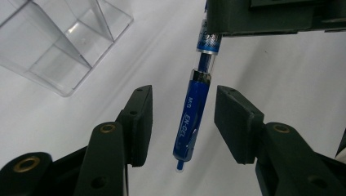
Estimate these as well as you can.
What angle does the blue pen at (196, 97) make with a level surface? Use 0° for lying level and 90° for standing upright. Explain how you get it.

Ends: upper (215, 20); lower (177, 171)
Axis, lower to upper (right, down, forward): [0.20, -0.94, -0.28]
Up: [0.08, -0.25, -0.97]
Result: 31°

